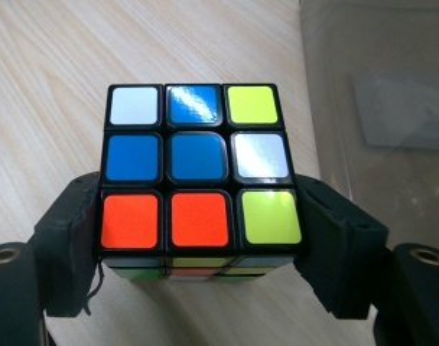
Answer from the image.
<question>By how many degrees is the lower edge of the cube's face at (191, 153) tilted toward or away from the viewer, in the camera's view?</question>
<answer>29° toward</answer>
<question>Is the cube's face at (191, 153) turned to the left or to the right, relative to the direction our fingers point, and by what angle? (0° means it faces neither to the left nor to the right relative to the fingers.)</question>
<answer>1° left</answer>
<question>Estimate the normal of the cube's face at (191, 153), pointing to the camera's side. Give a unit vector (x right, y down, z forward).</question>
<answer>(0.15, -0.43, -0.89)</answer>
